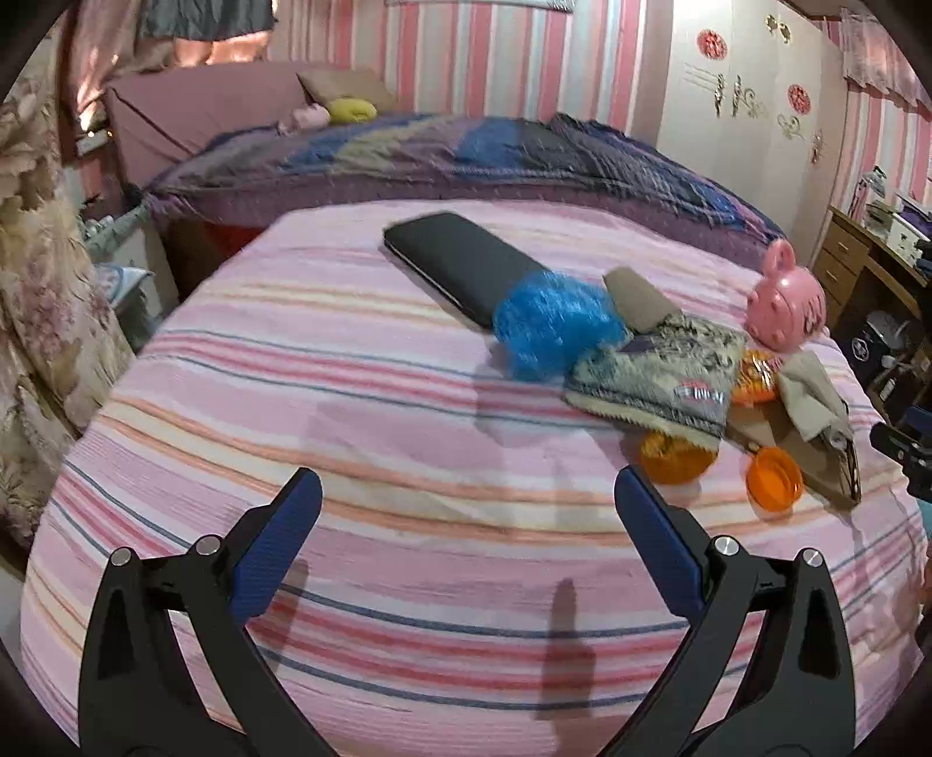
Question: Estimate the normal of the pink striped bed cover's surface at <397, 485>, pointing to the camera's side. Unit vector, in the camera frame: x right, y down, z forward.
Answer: [0.08, -0.70, -0.71]

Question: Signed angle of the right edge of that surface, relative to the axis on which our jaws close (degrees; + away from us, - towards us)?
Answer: 4

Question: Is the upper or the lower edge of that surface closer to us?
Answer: the lower edge

